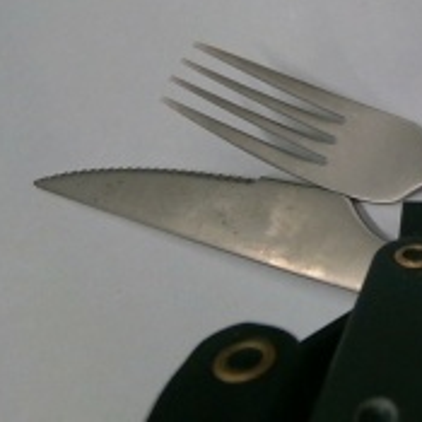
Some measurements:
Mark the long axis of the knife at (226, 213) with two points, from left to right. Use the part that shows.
(39, 170) and (382, 249)
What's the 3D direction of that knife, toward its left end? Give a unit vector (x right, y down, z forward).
(-0.76, -0.20, 0.62)
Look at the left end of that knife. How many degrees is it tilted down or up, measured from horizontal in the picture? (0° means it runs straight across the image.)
up by 13 degrees
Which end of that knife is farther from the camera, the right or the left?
the left end
